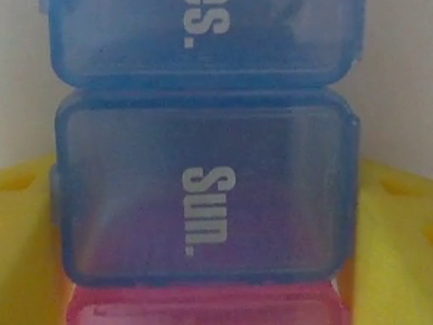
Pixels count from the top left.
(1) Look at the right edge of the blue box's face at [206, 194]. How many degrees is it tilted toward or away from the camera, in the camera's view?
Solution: away by 3°
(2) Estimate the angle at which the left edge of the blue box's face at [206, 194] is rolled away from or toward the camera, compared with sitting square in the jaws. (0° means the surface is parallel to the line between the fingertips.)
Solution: toward by 2°
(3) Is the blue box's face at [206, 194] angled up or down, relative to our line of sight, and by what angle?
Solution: down by 28°
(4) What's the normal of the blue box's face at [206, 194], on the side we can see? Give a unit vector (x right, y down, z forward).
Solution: [0.06, 0.42, -0.91]
